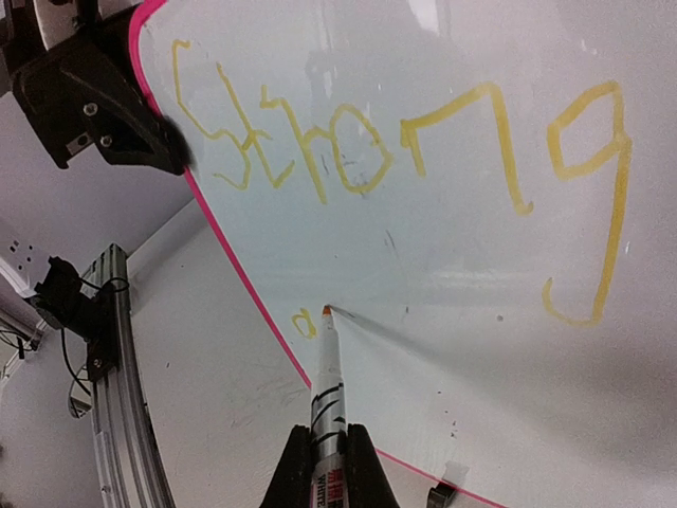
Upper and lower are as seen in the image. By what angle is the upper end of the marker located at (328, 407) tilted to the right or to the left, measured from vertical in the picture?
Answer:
0°
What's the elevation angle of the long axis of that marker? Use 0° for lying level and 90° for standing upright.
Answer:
21°
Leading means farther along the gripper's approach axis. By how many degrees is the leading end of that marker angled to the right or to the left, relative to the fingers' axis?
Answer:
0°
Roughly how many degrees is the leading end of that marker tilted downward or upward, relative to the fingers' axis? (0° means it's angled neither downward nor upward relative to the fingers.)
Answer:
0°
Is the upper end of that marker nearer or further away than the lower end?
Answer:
Further away
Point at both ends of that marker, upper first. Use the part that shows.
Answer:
(329, 306) and (328, 507)
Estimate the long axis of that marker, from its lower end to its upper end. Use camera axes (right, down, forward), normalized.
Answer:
x=-0.02, y=-0.44, z=0.90
